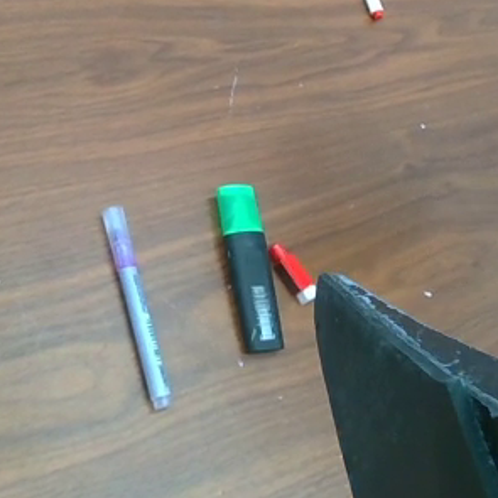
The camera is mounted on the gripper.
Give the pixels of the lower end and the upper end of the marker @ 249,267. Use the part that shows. 265,353 and 233,183
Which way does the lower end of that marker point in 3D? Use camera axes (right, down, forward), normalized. (0.17, 0.95, -0.25)
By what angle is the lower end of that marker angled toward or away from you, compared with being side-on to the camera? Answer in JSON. {"direction": "toward", "degrees": 13}
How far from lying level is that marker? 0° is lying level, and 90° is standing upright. 3 degrees
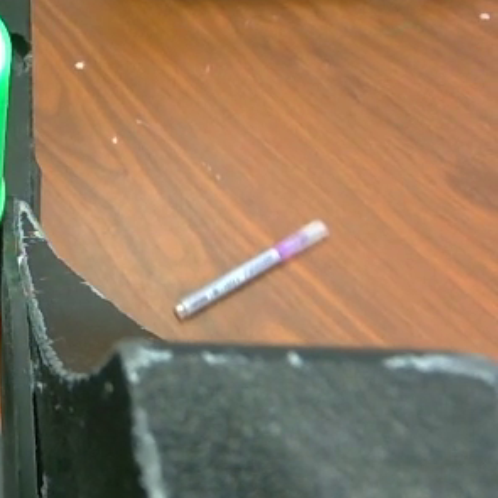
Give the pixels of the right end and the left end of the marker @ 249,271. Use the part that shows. 325,226 and 175,313
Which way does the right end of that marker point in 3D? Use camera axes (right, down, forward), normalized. (0.80, -0.51, 0.31)
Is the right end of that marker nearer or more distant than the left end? more distant
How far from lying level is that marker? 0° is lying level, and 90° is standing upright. 0 degrees
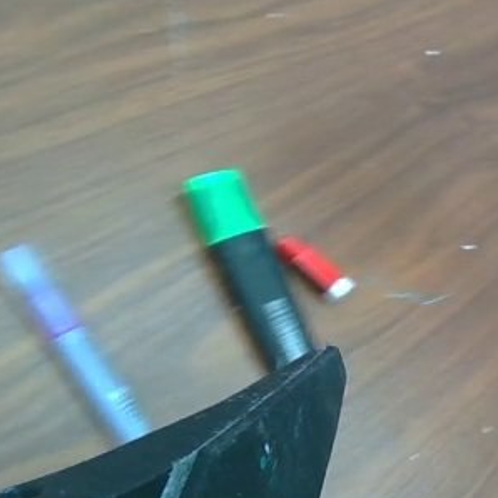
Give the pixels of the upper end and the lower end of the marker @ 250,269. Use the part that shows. 206,173 and 292,362
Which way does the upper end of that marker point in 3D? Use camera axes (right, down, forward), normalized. (-0.38, -0.91, 0.16)
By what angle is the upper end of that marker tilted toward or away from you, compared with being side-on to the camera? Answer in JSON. {"direction": "away", "degrees": 8}
